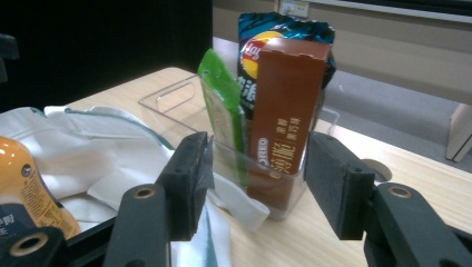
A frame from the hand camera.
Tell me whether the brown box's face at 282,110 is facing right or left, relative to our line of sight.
Left.
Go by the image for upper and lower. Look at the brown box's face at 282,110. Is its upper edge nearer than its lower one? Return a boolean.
True
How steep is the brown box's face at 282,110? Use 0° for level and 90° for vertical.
90°.
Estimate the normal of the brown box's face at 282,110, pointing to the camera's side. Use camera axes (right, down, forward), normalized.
[-0.37, 0.54, -0.76]
